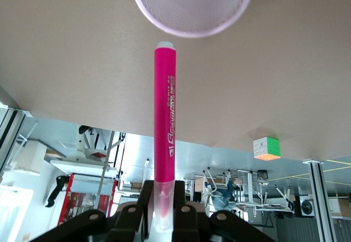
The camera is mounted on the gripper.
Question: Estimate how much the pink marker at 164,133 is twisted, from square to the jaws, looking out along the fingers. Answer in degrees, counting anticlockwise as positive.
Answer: -2

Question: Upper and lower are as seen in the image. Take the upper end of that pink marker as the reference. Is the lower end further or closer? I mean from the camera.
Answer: further

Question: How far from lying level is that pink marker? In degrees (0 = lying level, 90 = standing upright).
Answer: 63 degrees

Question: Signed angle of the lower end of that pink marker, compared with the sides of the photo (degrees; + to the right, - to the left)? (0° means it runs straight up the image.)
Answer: -1

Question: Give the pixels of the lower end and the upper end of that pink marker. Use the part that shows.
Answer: 163,232 and 165,42

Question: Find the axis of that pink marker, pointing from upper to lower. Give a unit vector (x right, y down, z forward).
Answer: x=-0.02, y=1.00, z=0.08

